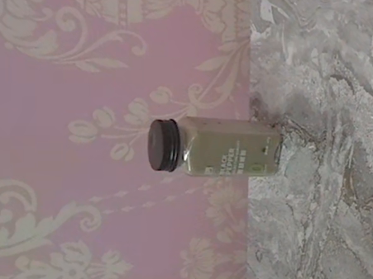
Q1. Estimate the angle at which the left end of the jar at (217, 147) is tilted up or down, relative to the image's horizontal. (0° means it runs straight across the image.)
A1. 2 degrees up.

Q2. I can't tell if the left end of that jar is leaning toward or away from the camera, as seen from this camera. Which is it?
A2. Toward the camera.

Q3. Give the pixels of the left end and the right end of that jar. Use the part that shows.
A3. (146, 146) and (282, 149)

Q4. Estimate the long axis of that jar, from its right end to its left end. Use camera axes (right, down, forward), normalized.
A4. [-0.95, -0.02, -0.30]

